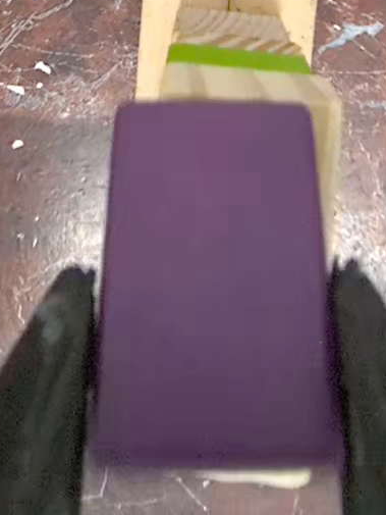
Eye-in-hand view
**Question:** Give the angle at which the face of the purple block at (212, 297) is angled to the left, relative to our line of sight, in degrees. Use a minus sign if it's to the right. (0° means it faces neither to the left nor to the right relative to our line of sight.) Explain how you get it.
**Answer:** Normal (right, down, forward): (-0.10, -0.11, -0.99)
Result: 4

